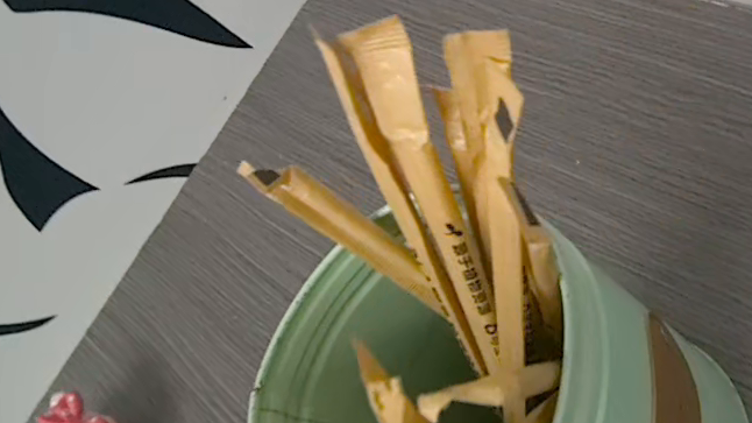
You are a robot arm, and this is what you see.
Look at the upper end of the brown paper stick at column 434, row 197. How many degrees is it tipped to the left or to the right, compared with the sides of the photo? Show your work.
Ends: upper column 365, row 26; lower column 501, row 364
Result: left by 22 degrees

